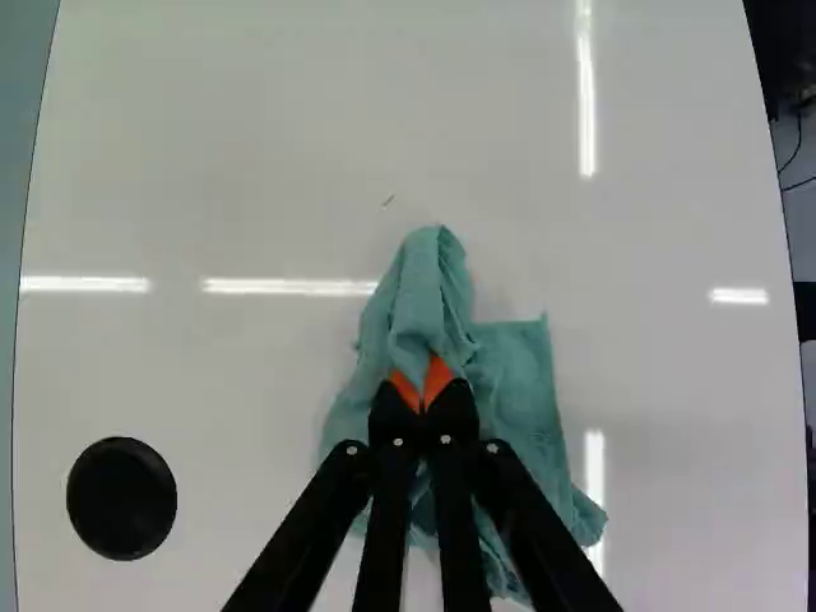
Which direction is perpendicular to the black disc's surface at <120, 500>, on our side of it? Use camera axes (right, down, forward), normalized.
(-0.01, -0.14, -0.99)

